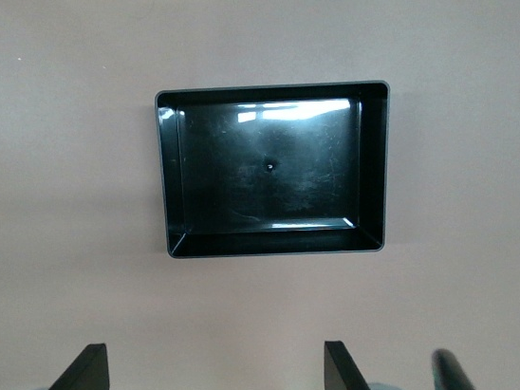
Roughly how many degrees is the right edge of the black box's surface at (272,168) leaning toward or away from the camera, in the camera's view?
3° away.

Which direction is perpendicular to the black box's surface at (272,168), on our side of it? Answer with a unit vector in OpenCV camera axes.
x=0.02, y=0.16, z=-0.99

